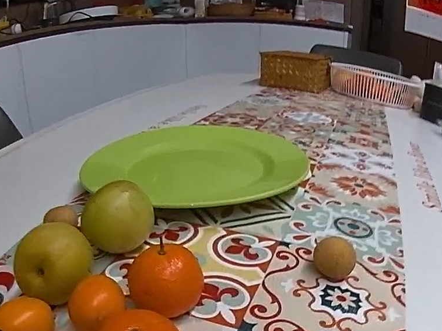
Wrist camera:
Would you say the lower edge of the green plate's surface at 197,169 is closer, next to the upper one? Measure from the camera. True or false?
True.
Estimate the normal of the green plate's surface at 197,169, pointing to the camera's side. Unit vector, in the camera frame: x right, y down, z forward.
(-0.02, -0.92, -0.39)
